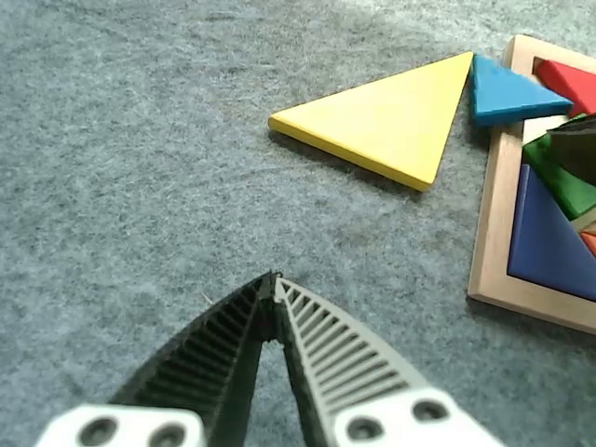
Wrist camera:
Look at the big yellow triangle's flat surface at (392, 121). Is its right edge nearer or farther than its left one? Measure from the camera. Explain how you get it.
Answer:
Normal (right, down, forward): [0.12, -0.29, -0.95]
Result: farther
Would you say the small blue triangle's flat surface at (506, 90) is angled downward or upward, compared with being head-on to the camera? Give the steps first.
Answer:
Normal (right, down, forward): [-0.25, -0.46, -0.85]
Result: upward
